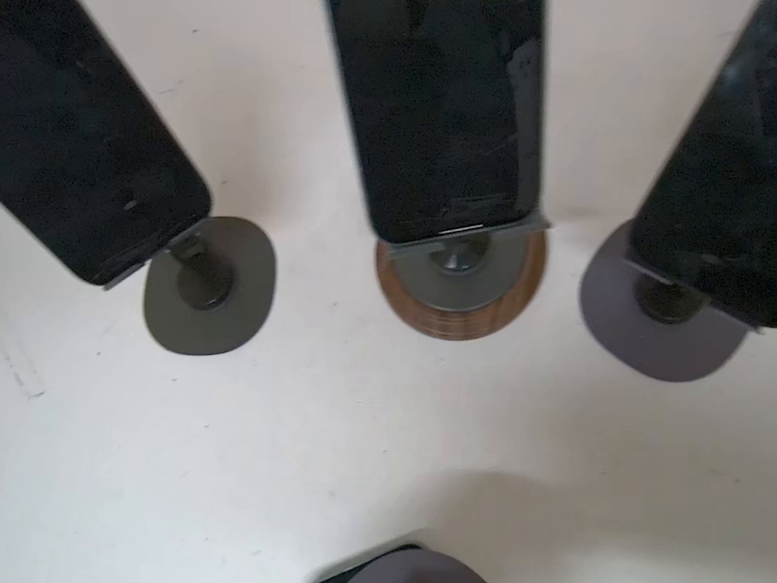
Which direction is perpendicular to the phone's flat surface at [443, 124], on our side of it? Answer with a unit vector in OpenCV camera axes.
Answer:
(-0.04, 0.47, -0.88)
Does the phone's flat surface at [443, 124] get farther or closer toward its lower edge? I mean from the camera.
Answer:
farther
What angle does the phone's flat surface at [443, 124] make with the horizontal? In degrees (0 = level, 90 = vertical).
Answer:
55°
